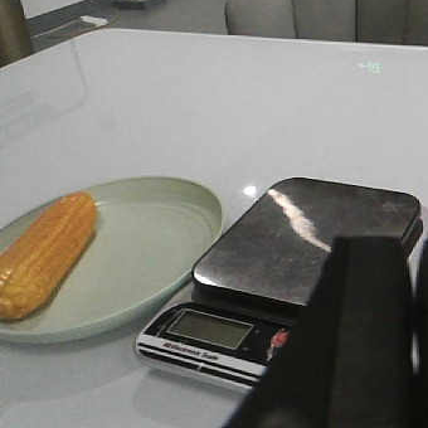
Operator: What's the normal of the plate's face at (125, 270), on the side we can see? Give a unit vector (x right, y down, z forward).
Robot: [-0.19, -0.83, -0.53]
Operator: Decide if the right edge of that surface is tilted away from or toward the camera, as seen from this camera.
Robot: Toward the camera
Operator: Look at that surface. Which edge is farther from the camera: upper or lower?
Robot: The upper edge
